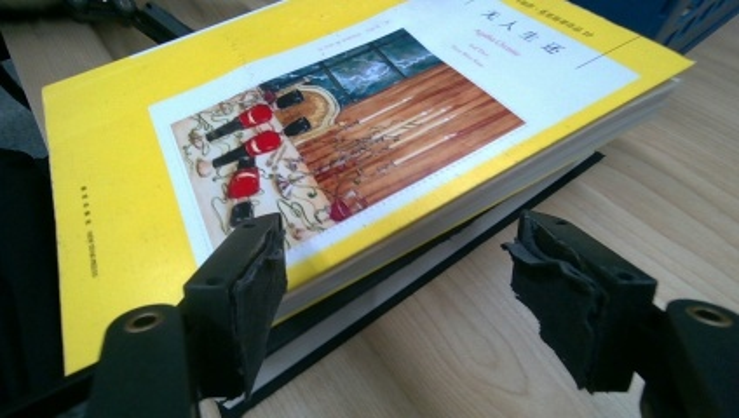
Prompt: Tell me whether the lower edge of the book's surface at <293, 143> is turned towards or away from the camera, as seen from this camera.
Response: towards the camera

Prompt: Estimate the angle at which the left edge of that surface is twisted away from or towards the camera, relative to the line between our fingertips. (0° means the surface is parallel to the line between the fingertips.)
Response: 4° away from the camera

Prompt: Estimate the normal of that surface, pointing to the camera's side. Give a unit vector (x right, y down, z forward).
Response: [-0.07, -0.52, -0.85]

